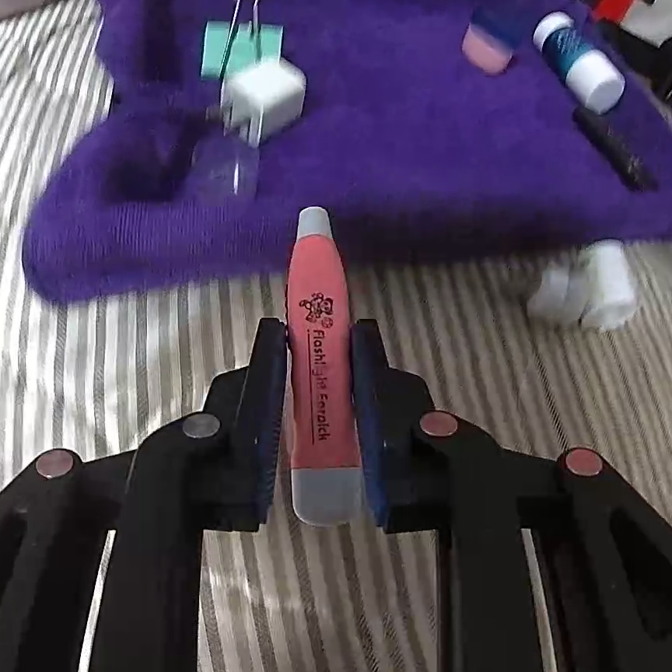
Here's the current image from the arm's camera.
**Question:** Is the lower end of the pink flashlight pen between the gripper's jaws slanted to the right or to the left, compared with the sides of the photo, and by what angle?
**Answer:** to the right by 3 deg

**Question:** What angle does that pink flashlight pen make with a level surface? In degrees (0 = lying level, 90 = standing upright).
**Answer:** 3 deg

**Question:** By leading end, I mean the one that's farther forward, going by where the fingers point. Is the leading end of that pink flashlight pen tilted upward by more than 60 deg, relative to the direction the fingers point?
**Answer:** no

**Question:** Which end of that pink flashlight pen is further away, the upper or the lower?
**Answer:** the upper end

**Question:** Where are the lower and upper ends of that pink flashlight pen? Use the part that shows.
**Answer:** (x=328, y=526) and (x=312, y=207)

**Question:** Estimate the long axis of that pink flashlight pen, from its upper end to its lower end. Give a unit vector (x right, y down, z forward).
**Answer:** [0.06, 0.95, -0.32]

